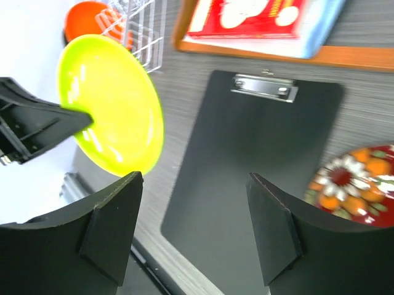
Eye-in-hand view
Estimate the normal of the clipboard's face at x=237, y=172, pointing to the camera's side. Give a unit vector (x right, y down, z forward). [-0.69, -0.12, -0.72]
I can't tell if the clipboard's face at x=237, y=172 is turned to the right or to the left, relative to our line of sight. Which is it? left
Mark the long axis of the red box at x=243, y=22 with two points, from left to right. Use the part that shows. x=187, y=24 and x=303, y=22
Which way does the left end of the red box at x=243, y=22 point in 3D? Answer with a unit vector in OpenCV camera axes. [-0.64, -0.34, 0.69]
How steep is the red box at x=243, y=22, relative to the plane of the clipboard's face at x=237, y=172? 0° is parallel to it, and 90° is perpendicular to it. 1°
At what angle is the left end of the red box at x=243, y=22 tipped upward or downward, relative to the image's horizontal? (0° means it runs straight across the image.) 1° down
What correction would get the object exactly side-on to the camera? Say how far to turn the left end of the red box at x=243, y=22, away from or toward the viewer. turn it 42° toward the viewer
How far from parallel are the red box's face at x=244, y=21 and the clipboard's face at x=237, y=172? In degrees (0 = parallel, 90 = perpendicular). 2°
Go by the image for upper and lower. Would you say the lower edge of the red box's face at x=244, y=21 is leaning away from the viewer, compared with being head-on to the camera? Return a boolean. false
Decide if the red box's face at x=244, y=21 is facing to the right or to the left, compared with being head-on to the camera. left
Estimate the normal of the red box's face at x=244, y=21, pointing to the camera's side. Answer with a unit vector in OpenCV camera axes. [-0.70, -0.10, -0.71]
